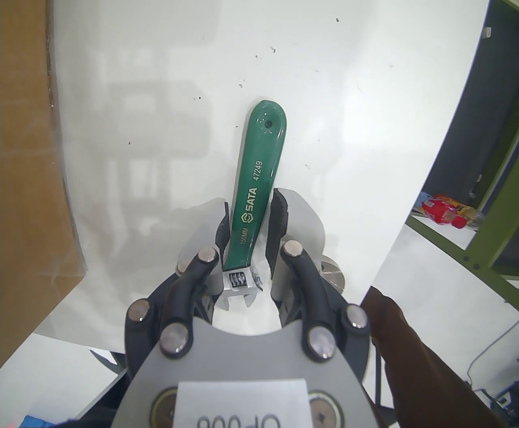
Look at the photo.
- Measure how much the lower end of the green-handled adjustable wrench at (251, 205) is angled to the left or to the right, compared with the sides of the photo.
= 11 deg left
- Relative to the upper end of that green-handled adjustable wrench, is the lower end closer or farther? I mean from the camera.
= farther
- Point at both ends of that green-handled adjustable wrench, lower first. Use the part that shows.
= (231, 309) and (270, 101)
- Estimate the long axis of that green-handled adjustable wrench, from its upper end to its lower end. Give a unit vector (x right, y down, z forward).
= [-0.19, 0.88, 0.44]
